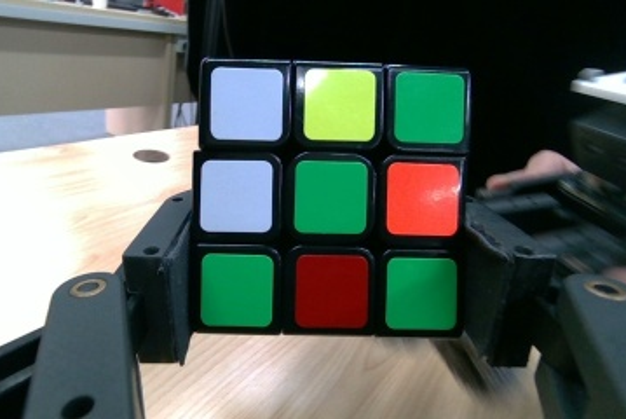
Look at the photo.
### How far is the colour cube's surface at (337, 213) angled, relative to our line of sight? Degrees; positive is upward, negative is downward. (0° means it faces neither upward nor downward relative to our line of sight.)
-3

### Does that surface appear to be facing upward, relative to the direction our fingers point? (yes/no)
Yes.

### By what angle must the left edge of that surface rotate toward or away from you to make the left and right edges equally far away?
Turn it away from me by 8°.

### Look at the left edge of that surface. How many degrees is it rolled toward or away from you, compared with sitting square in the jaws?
Away by 1°.

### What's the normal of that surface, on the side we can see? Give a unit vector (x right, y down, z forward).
(0.08, 0.04, -1.00)

